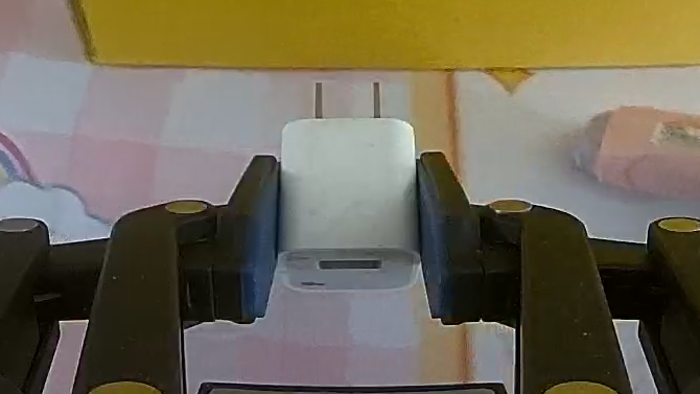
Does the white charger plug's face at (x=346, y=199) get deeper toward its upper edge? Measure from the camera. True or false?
true

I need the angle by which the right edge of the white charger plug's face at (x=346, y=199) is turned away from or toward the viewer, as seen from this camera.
toward by 3 degrees

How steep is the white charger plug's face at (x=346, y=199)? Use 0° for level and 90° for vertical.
7 degrees

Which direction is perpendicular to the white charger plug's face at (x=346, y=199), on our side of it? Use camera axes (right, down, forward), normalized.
x=-0.04, y=-0.43, z=-0.90

